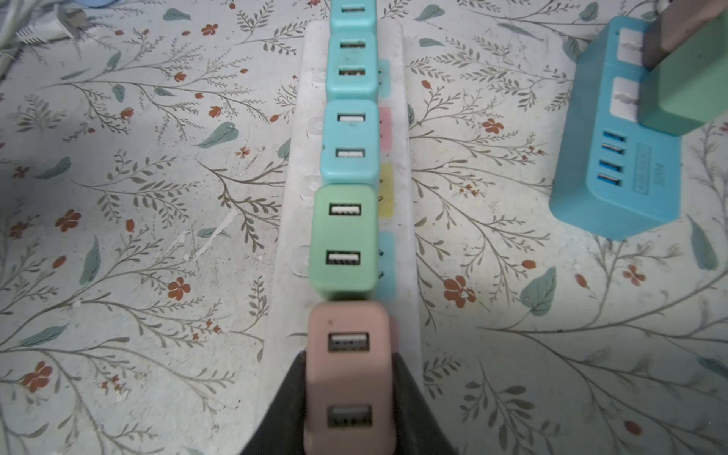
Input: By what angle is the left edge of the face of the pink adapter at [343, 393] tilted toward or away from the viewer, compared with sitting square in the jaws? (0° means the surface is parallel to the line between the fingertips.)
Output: away by 1 degree
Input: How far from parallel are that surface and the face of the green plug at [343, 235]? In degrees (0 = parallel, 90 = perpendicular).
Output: 13 degrees
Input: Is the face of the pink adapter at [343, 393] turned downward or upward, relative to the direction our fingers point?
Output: up
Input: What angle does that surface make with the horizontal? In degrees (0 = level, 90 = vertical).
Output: 8 degrees
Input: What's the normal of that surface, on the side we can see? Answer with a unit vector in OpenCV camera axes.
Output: [0.05, -0.21, -0.98]
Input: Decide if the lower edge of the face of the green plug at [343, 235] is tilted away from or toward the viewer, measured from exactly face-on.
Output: toward
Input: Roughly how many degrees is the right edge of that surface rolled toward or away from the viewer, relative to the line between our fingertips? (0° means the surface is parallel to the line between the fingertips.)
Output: toward by 1 degree
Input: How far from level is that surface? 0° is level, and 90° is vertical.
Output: 5 degrees
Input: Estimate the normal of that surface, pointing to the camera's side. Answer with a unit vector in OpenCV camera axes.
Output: [0.03, -0.42, -0.91]
